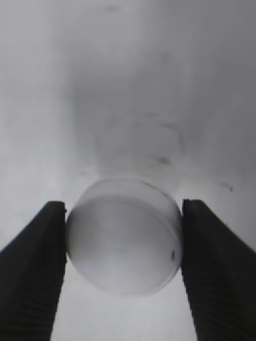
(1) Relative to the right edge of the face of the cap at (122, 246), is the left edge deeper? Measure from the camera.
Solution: Yes.
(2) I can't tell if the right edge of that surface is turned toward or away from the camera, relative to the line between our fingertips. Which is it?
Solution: Toward the camera.
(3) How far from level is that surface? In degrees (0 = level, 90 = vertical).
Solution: 5°.
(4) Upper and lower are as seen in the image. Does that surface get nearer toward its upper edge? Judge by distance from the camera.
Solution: Yes.
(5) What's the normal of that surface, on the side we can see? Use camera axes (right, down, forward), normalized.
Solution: [-0.16, 0.29, -0.94]
